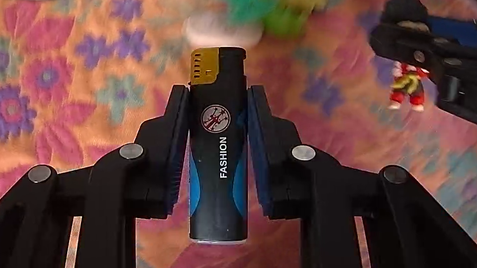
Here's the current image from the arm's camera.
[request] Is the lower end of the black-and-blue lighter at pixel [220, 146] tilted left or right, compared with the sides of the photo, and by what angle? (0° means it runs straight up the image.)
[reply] 1 deg left
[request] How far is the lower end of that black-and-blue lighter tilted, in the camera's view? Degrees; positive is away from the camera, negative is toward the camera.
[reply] -11
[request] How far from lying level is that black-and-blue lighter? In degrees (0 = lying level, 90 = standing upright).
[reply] 12 deg
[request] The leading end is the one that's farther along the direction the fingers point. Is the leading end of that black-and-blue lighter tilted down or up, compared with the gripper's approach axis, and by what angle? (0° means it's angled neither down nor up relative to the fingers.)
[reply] 40 deg up
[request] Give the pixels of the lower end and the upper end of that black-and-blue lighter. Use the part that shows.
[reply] [218, 244] and [221, 47]
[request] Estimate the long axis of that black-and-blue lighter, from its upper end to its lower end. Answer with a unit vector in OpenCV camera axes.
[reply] [0.01, 0.98, -0.21]
